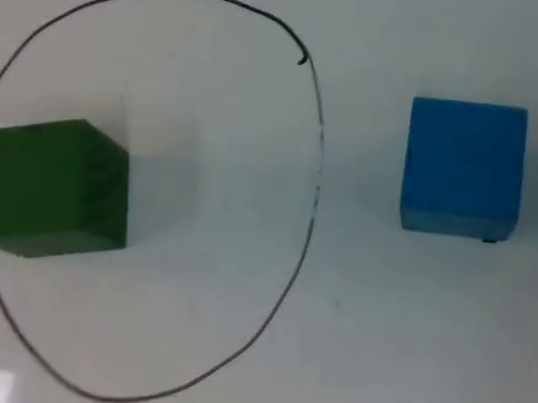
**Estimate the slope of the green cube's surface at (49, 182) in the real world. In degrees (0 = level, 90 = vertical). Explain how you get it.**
Normal (right, down, forward): [-0.22, -0.24, -0.95]
Up: [-0.22, -0.26, -0.94]
Result: 1 deg

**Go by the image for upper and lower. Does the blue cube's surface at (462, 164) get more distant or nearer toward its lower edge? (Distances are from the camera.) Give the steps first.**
Normal (right, down, forward): [-0.23, -0.24, -0.94]
Result: nearer

